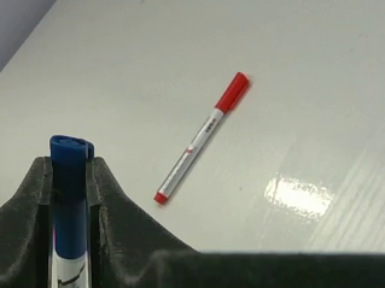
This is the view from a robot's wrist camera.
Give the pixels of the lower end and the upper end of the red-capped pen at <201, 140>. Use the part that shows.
<156, 202> and <246, 75>
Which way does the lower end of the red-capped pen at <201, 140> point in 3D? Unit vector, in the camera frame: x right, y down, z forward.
x=-0.55, y=0.80, z=-0.23
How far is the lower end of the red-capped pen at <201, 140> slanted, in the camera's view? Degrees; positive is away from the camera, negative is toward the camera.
-15
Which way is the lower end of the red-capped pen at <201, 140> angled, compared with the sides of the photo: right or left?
left
